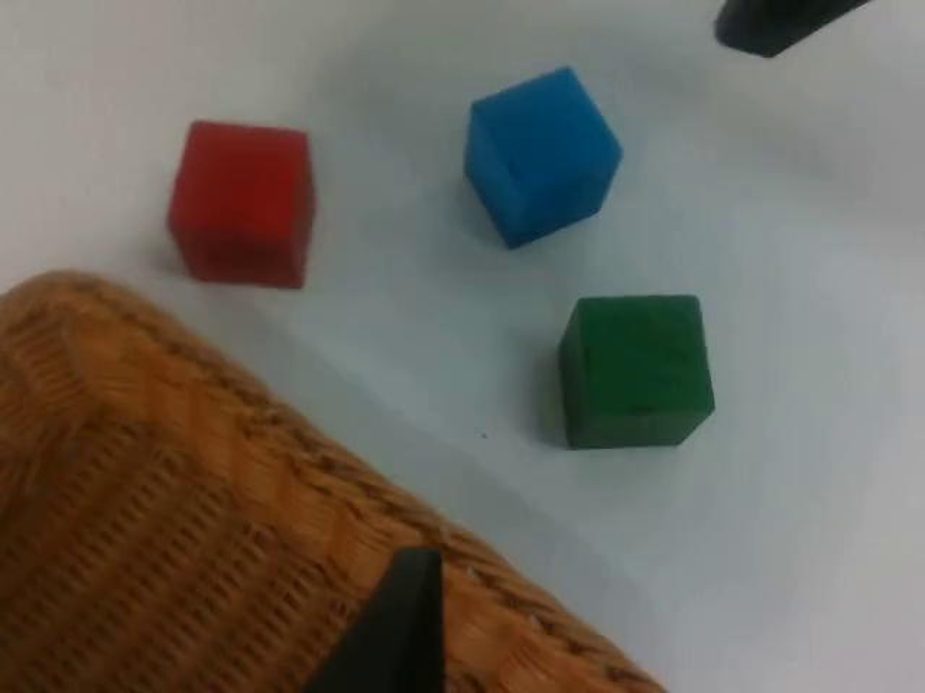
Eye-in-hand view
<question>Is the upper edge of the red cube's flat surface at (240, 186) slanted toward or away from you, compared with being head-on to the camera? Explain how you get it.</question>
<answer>Normal (right, down, forward): x=0.05, y=-0.39, z=-0.92
Result: away from me</answer>
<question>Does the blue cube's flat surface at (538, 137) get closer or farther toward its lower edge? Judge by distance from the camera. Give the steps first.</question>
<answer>Normal (right, down, forward): x=0.03, y=-0.39, z=-0.92
Result: closer</answer>
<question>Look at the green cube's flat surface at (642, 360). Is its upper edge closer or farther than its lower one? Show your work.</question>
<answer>Normal (right, down, forward): x=0.02, y=-0.40, z=-0.92
Result: farther</answer>
